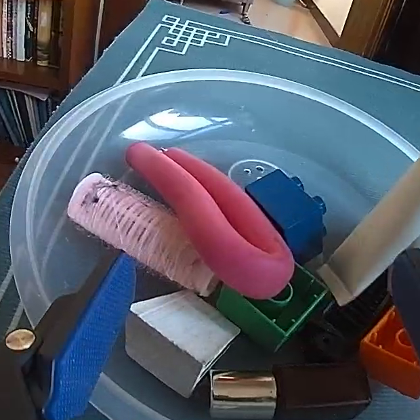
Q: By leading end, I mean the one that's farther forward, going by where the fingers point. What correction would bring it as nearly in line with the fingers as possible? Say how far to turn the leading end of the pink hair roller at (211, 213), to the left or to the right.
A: Turn it 37° to the right
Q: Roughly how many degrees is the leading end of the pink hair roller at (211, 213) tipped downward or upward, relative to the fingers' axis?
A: 17° upward
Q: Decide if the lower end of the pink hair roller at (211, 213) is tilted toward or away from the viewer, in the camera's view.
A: Toward the viewer
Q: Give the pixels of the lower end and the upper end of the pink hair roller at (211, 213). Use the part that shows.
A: (283, 288) and (142, 134)
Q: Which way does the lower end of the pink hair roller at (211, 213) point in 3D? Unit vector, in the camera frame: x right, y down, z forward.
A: (0.50, 0.55, -0.67)
